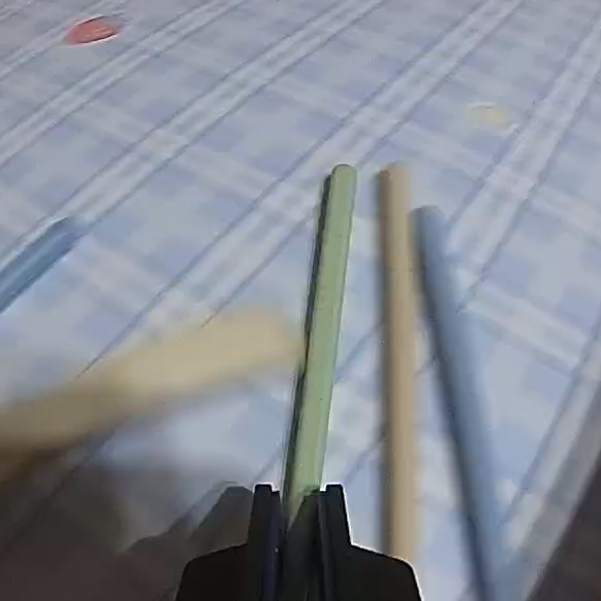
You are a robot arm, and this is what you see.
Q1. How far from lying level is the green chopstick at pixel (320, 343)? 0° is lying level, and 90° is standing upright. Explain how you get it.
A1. Ends: upper (341, 164); lower (296, 521)
Axis, lower to upper (right, down, forward): x=0.12, y=-0.79, z=0.61
Up: x=0.02, y=-0.60, z=-0.80
Result: 0 deg

